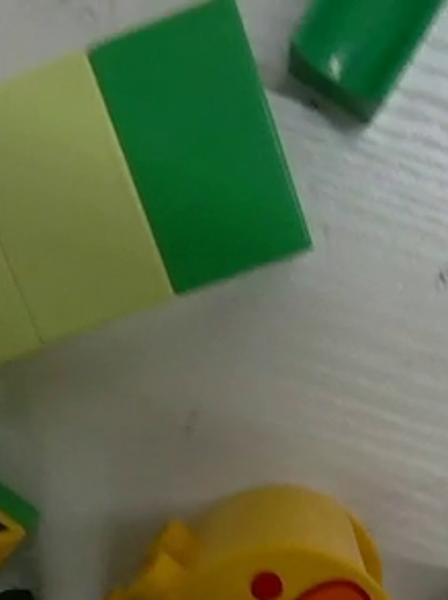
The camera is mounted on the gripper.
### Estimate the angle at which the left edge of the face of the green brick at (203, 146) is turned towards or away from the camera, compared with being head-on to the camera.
Away by 3 degrees.

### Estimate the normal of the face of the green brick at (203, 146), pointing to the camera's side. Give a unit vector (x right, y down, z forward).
x=-0.03, y=0.05, z=-1.00

